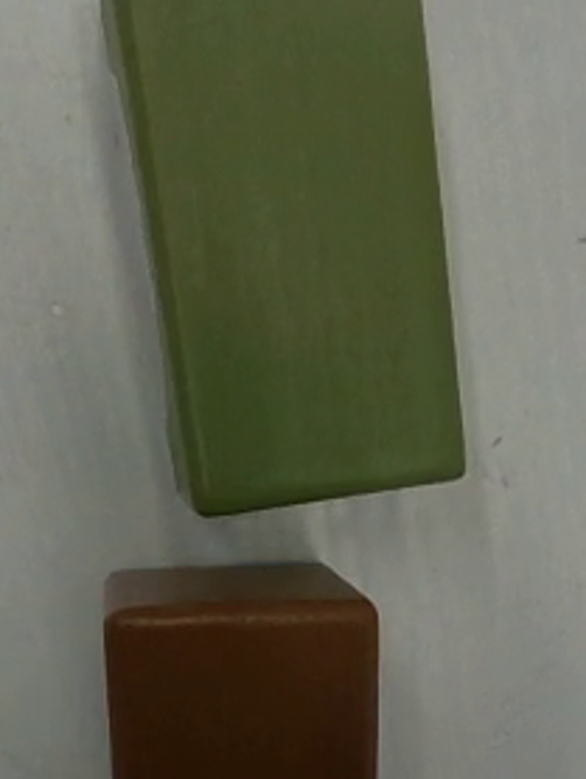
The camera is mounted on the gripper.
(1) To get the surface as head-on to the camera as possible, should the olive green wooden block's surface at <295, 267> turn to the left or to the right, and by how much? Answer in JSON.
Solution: {"turn": "left", "degrees": 8}
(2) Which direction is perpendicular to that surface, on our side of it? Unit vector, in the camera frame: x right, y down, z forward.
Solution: [0.13, -0.01, -0.99]
